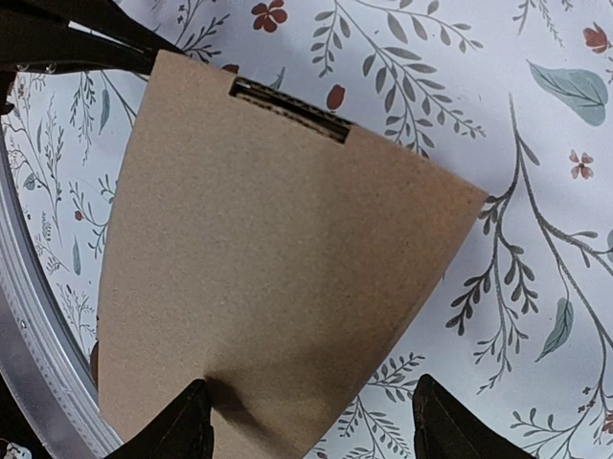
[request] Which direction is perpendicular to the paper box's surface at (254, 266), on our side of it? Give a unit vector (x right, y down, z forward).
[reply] x=-0.35, y=0.18, z=-0.92
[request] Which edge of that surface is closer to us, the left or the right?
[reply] Right
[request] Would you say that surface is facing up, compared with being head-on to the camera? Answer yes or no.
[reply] No
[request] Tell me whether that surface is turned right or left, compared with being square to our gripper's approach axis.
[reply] Left
